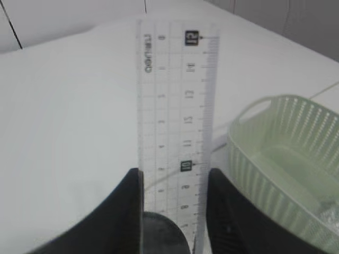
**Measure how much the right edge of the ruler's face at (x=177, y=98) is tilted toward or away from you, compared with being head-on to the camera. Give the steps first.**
Normal (right, down, forward): [0.05, 0.25, -0.97]
Result: Away by 5 deg

